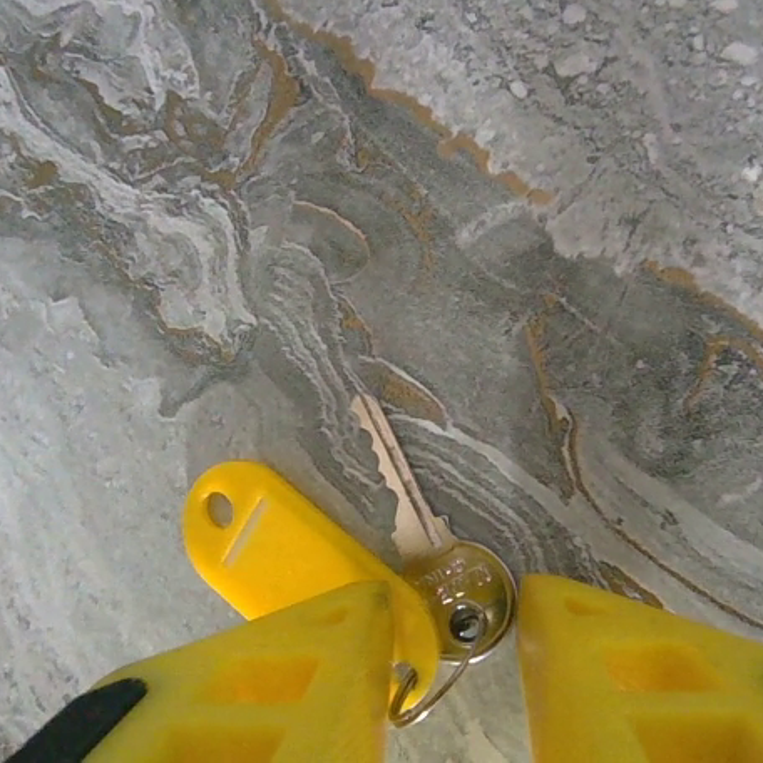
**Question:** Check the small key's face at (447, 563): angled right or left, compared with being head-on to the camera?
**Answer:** left

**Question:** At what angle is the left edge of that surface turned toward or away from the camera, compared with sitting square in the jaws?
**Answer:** away by 12 degrees

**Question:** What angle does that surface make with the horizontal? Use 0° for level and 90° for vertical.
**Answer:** 3 degrees

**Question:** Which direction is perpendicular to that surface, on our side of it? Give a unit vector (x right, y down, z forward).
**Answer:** [-0.32, -0.06, -0.95]

